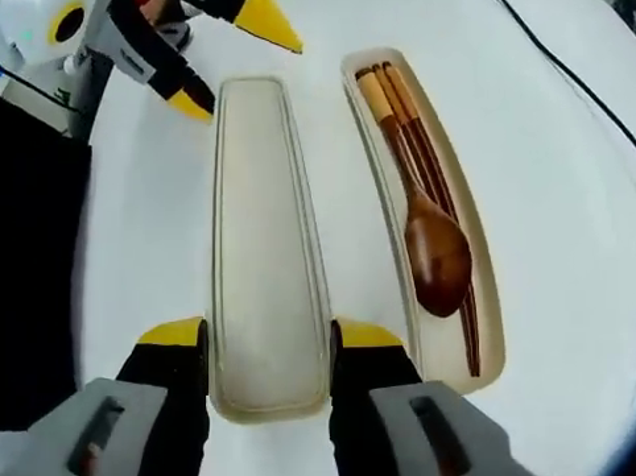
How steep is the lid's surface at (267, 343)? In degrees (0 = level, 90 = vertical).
23°.
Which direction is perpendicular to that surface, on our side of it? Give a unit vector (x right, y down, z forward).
[0.20, -0.44, -0.88]
